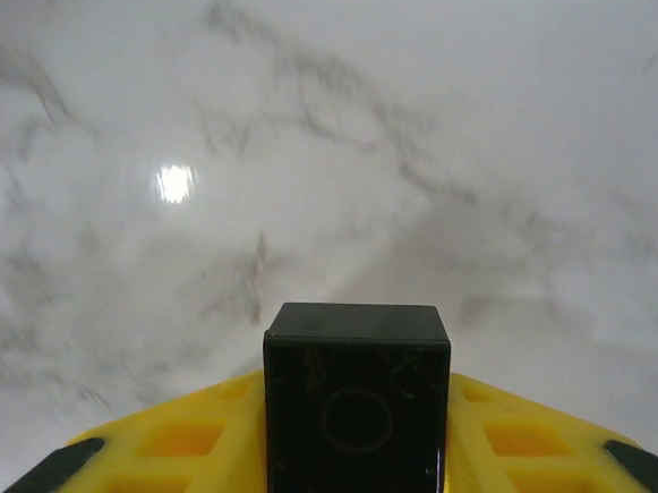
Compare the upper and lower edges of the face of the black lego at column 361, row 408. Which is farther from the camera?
Lower.
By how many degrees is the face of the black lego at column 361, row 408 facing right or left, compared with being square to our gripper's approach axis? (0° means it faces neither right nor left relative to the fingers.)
6° left.
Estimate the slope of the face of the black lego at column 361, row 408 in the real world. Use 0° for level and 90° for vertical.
7°.
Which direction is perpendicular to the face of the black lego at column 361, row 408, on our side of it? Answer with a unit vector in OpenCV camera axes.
[-0.16, 0.17, -0.97]
